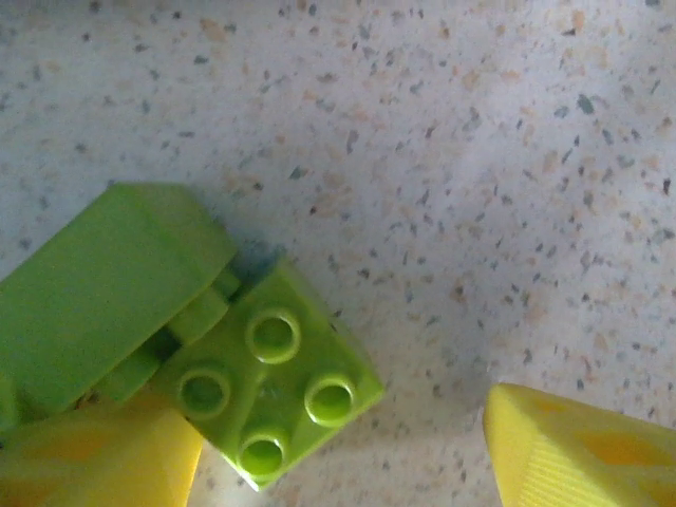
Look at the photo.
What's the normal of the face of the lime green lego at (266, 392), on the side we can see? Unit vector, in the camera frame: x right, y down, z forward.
[0.14, 0.12, -0.98]
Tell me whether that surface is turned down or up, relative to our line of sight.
down
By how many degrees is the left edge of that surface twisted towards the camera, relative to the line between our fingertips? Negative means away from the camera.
9
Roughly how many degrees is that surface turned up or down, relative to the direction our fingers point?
up by 20 deg
